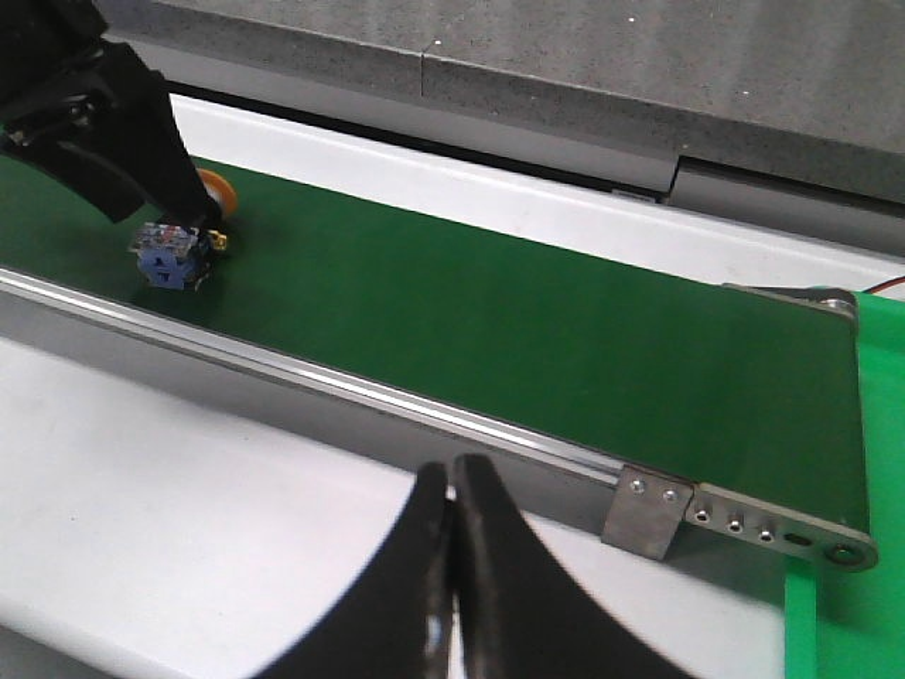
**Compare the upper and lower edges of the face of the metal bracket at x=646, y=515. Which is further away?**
the lower edge

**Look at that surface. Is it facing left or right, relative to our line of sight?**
left

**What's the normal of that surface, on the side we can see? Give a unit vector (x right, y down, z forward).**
[-0.34, 0.66, -0.67]

